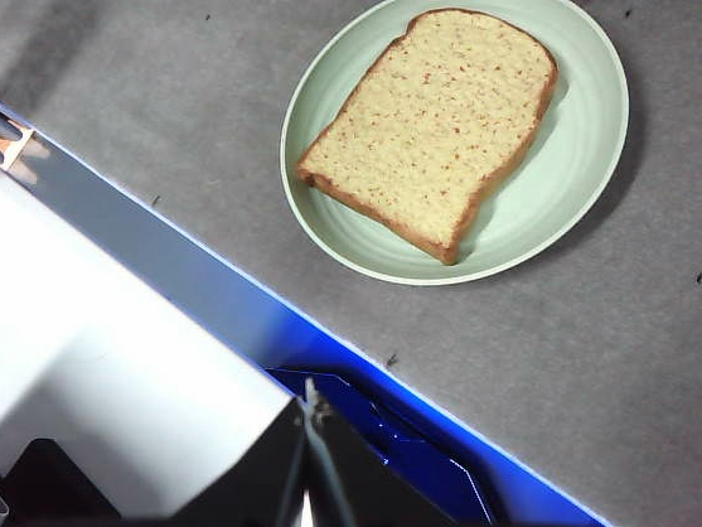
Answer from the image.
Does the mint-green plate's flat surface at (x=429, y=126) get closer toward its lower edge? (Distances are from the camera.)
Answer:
Yep.
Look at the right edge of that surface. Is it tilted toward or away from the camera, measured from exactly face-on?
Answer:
Toward.
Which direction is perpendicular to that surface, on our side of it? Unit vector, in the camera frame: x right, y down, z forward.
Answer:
(-0.24, -0.31, -0.92)
